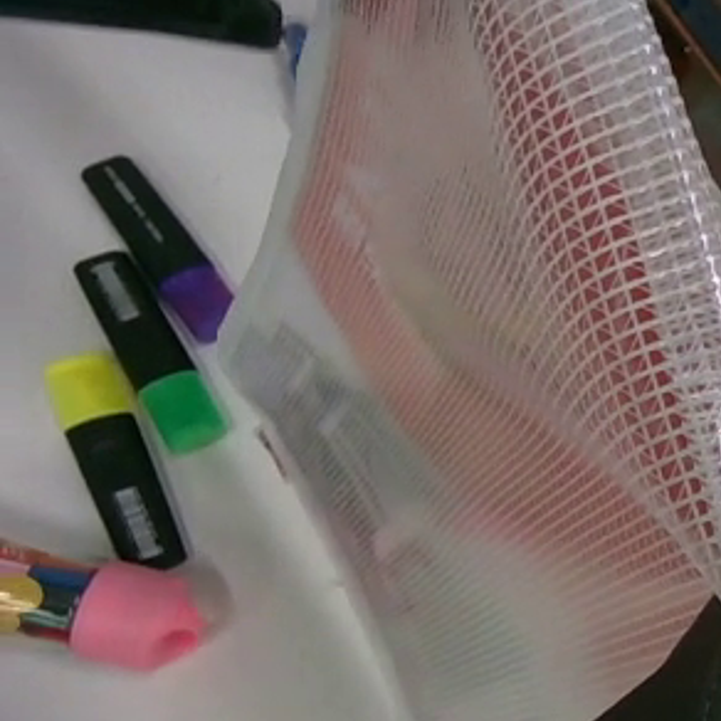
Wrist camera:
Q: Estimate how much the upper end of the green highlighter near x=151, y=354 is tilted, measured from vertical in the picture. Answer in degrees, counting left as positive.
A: 31
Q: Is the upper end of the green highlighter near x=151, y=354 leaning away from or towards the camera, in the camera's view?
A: Away
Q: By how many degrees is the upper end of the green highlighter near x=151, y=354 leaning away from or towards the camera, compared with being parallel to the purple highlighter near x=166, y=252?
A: 0 degrees
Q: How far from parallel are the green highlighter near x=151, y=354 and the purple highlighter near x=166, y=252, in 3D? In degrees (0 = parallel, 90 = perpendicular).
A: 3 degrees
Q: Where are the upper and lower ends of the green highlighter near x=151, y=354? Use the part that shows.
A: x=92, y=257 and x=205, y=445
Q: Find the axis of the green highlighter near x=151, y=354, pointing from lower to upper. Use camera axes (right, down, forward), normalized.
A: [-0.45, -0.78, 0.43]
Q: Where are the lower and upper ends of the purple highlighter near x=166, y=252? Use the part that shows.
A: x=225, y=334 and x=101, y=162
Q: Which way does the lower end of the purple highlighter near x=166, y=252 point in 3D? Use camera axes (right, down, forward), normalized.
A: [0.51, 0.76, -0.41]
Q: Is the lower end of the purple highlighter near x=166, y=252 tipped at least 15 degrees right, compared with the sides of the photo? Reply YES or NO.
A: YES
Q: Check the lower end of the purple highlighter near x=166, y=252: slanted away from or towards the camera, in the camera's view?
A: Towards
